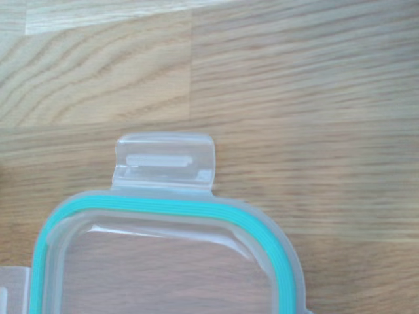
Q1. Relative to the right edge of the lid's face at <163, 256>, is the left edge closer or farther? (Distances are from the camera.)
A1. farther

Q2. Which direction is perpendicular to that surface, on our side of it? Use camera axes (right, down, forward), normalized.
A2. x=-0.35, y=-0.07, z=-0.93

